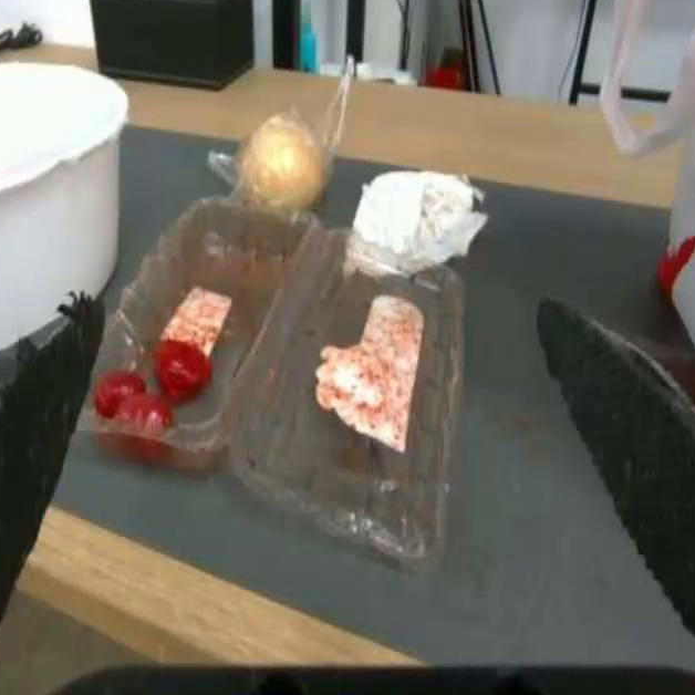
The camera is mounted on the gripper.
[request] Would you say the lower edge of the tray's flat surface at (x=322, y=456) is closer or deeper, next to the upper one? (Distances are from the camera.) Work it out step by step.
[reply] Normal (right, down, forward): [0.06, -0.80, -0.59]
Result: closer
